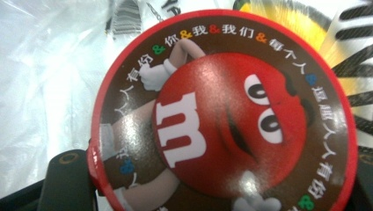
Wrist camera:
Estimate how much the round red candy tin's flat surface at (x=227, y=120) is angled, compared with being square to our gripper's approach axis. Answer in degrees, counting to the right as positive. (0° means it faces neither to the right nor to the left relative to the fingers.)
-2
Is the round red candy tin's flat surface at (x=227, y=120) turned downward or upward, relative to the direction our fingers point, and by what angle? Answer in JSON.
{"direction": "up", "degrees": 32}
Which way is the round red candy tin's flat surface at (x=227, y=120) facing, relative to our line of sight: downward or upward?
up
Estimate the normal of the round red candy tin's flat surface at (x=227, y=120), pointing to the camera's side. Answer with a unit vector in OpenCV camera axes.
x=-0.02, y=-0.25, z=-0.97
